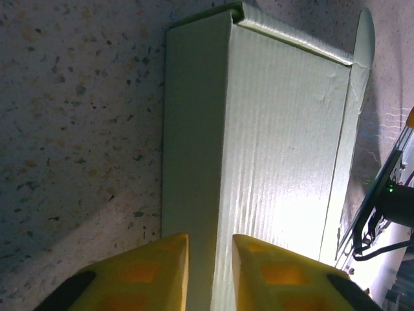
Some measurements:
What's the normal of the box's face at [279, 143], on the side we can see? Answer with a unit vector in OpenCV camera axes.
(0.65, 0.21, -0.73)
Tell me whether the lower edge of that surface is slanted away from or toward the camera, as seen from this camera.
Away
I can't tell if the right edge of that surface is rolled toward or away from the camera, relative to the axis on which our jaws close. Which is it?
Away
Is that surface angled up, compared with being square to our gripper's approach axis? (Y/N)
Y
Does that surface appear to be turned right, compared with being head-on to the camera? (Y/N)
Y
